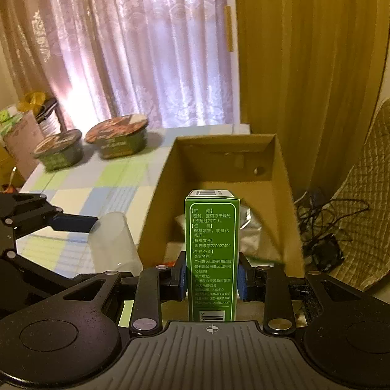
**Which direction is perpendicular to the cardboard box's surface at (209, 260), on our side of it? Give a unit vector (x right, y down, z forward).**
x=-0.04, y=0.07, z=-1.00

